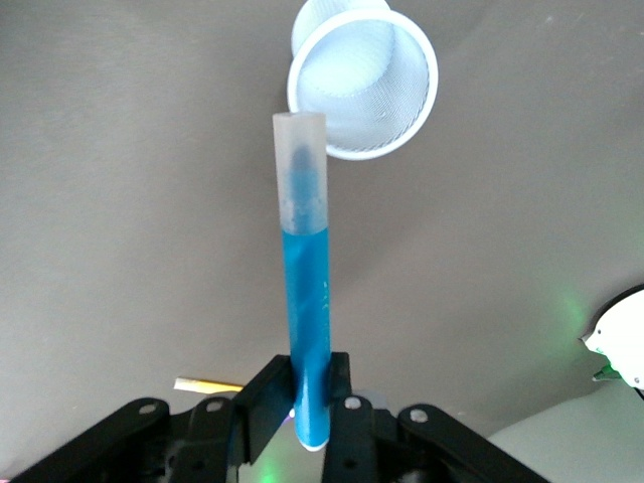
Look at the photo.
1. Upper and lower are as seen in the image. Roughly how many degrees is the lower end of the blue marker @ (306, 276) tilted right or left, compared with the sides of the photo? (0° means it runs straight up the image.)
Right by 2 degrees.
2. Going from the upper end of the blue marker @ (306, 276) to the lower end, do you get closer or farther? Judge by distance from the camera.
Farther.
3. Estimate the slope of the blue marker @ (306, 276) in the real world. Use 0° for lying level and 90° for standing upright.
21 degrees.
